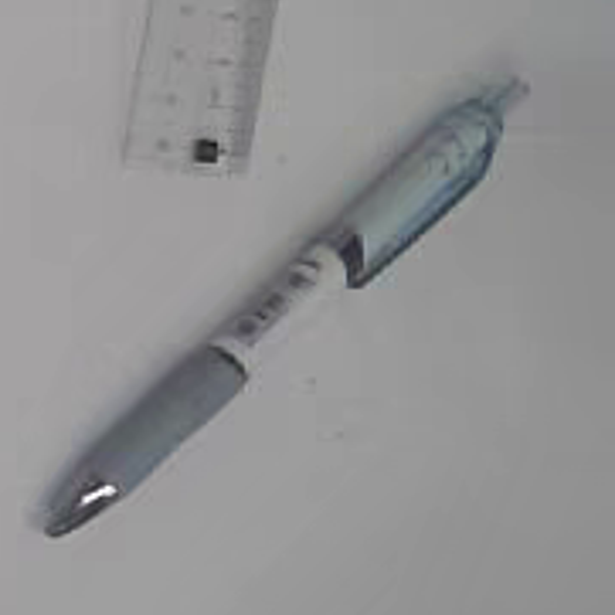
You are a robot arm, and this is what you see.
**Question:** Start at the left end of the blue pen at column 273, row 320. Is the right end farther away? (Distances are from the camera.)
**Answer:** yes

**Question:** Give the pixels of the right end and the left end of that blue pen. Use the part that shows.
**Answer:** column 528, row 89 and column 44, row 527

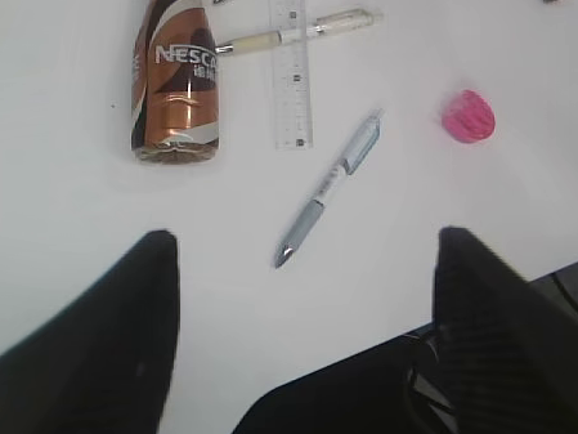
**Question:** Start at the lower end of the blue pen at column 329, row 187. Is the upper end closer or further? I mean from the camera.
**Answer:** further

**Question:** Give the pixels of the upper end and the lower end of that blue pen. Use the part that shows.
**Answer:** column 384, row 111 and column 274, row 266

